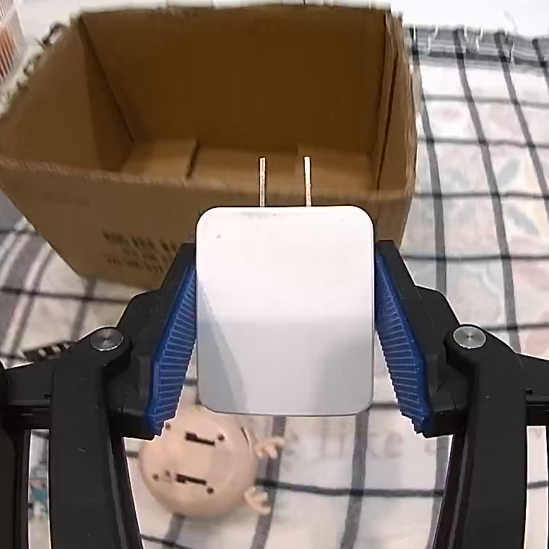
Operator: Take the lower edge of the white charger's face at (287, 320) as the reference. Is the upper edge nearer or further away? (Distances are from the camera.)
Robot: nearer
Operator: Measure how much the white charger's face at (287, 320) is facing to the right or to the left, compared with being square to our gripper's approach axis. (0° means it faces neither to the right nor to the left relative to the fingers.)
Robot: 3° to the left
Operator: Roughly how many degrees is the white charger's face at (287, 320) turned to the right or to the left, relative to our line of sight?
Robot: 2° to the left
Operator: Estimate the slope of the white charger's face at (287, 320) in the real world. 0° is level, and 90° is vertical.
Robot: 35°
